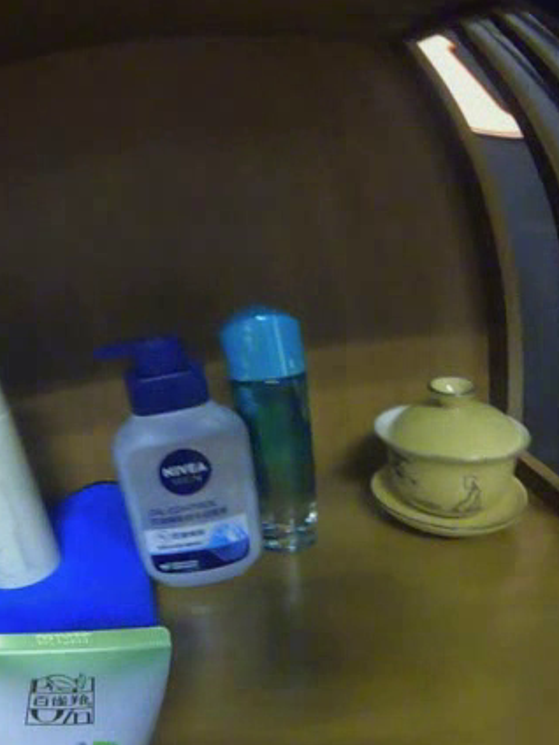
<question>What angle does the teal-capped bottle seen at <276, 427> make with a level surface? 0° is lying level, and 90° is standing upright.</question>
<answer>90°</answer>
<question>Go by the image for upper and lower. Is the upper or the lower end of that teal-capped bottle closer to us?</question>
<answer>Upper</answer>
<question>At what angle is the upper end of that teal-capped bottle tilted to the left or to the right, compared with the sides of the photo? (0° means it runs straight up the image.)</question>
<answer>9° left</answer>
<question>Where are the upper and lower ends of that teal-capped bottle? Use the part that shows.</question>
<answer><253, 306> and <290, 551></answer>
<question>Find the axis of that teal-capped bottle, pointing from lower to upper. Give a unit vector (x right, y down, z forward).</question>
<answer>(-0.12, -0.95, -0.29)</answer>
